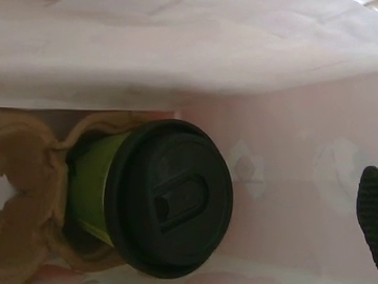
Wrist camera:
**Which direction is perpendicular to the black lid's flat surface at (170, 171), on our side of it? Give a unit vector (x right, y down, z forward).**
x=0.63, y=-0.01, z=-0.78

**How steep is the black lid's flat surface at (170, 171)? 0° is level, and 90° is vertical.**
3 deg

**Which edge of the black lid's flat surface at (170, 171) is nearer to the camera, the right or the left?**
left

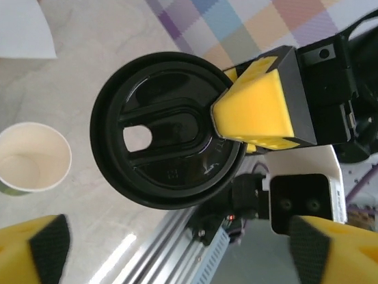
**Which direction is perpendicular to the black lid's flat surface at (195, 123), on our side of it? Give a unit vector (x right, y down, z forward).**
x=0.25, y=0.03, z=-0.97

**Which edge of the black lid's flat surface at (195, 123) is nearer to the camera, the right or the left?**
left

